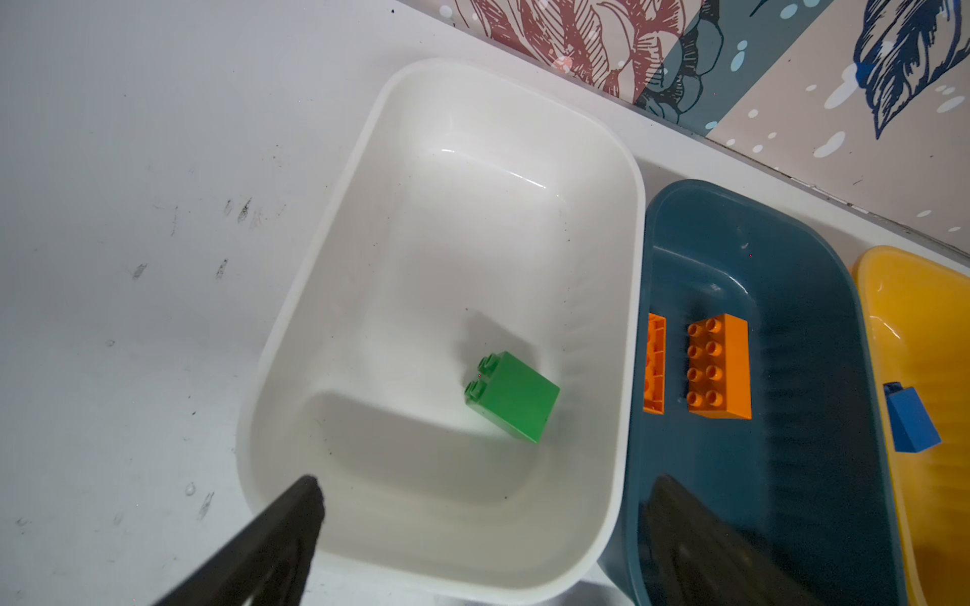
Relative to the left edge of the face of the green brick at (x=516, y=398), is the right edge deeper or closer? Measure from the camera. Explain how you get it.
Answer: Normal (right, down, forward): x=0.23, y=-0.27, z=-0.93
Result: deeper
